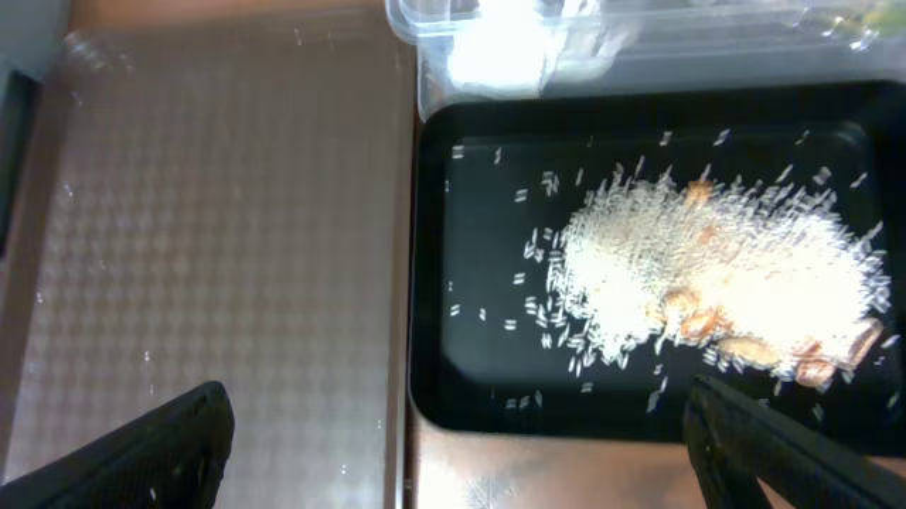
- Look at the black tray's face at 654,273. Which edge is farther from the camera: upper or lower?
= Upper
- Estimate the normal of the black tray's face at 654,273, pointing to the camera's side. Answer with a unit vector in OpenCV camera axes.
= (-0.15, -0.17, -0.97)
